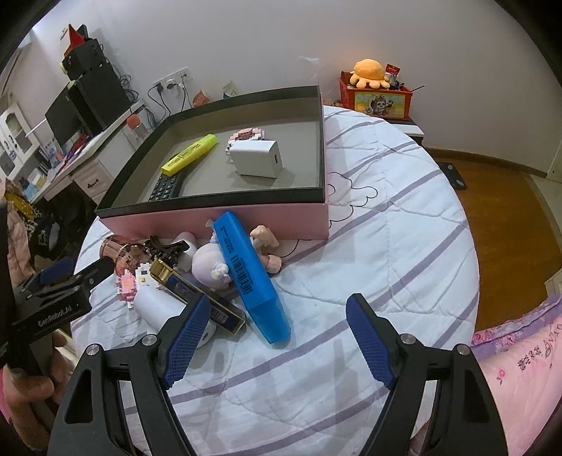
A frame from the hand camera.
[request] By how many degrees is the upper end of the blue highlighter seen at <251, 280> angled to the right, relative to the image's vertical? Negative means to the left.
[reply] -25
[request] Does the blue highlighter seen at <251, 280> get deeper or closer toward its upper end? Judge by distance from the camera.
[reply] Deeper
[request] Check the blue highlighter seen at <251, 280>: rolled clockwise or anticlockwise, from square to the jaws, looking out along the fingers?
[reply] Anticlockwise
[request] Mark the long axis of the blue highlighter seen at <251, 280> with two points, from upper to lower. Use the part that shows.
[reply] <222, 213> and <282, 345>
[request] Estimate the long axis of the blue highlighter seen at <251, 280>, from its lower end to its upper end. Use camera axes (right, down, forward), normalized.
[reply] [-0.44, -0.84, 0.32]
